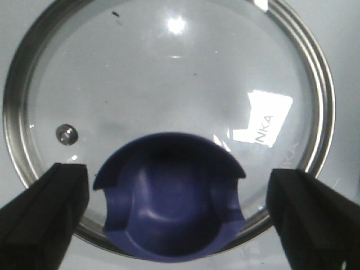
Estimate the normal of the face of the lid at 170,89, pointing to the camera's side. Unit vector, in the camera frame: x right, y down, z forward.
(0.05, 0.43, -0.90)
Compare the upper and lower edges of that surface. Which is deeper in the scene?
the lower edge
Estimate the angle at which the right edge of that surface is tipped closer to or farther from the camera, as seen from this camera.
farther from the camera by 1°
